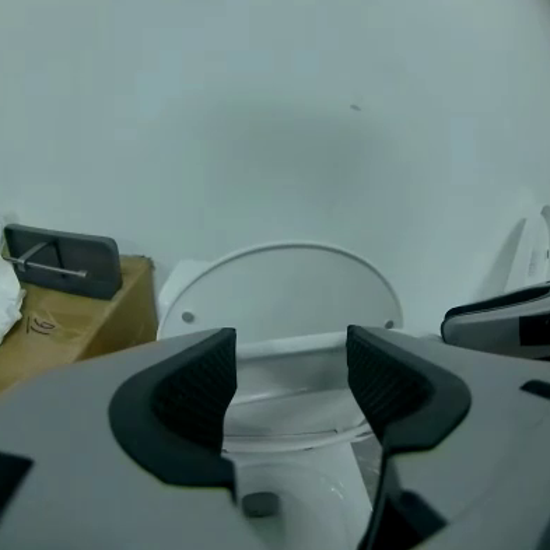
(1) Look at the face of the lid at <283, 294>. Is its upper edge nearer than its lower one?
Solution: Yes.
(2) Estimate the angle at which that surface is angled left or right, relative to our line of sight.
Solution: Right by 9°.
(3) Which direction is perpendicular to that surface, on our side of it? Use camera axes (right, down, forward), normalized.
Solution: [0.10, 0.40, -0.91]
